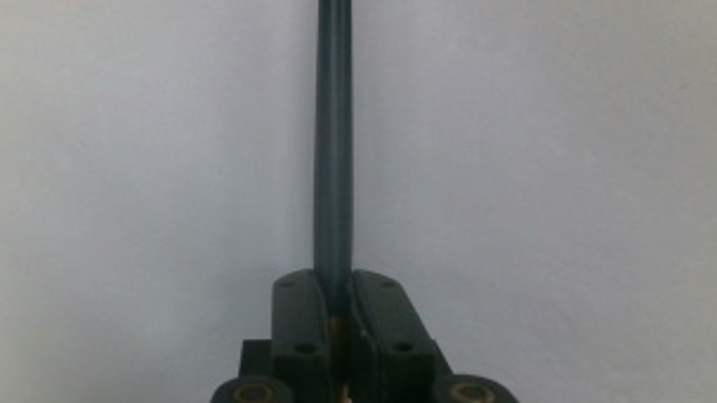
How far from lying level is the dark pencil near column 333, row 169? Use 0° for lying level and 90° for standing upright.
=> 0 degrees
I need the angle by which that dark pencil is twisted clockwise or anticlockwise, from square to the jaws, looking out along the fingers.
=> 0 degrees
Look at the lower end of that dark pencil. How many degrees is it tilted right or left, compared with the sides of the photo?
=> left by 1 degree
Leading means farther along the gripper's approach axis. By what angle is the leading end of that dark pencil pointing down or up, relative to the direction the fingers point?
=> up by 74 degrees
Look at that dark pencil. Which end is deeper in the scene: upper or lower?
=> upper
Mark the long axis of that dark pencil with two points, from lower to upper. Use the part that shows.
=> column 332, row 319 and column 335, row 0
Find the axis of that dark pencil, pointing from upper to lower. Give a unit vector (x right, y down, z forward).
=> [0.00, 0.99, -0.12]
